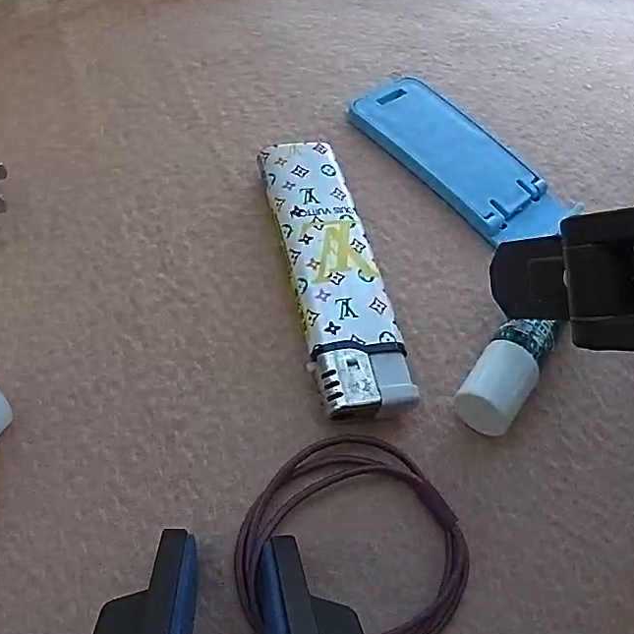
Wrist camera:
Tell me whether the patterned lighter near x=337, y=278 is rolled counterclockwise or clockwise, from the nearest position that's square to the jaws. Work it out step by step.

Ends: upper x=289, y=140; lower x=379, y=418
Axis, lower to upper (right, down, forward): (-0.25, -0.86, 0.44)
Fingers: (-0.15, -0.14, 0.98)
Result: CCW

